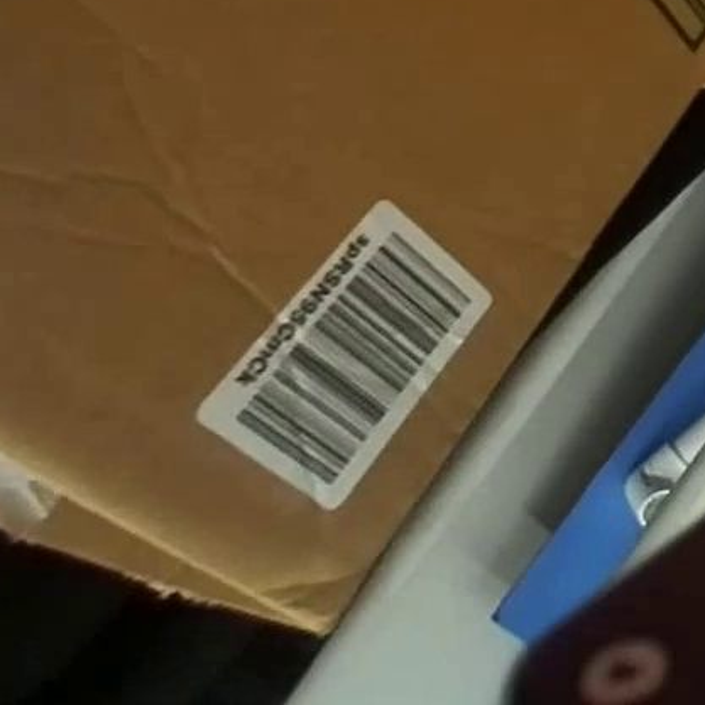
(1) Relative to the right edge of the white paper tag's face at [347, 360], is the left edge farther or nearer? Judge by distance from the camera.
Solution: nearer
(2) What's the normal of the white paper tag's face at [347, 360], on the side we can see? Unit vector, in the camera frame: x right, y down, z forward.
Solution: [0.52, 0.05, -0.85]
